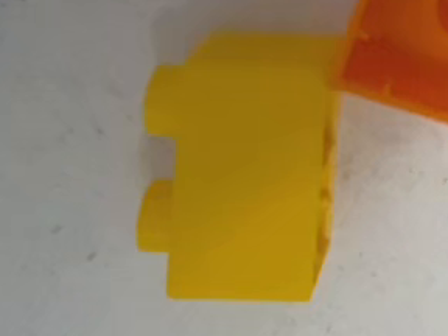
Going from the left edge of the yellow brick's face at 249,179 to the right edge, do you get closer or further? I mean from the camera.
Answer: closer
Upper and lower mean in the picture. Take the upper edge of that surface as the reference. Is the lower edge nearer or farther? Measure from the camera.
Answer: farther
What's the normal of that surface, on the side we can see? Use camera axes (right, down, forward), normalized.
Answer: [-0.22, 0.37, -0.91]
